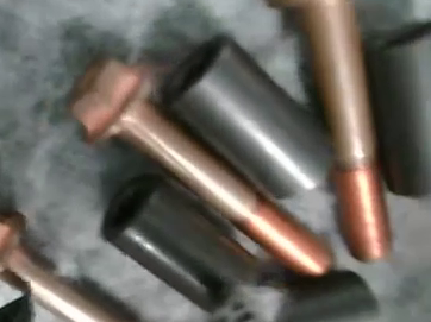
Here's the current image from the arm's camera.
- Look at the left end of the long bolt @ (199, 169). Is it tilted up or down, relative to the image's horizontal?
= Up
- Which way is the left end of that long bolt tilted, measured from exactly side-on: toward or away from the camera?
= Toward
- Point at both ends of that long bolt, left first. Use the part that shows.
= (83, 74) and (325, 272)
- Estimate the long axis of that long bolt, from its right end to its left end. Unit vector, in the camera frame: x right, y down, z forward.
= (-0.66, -0.58, -0.49)
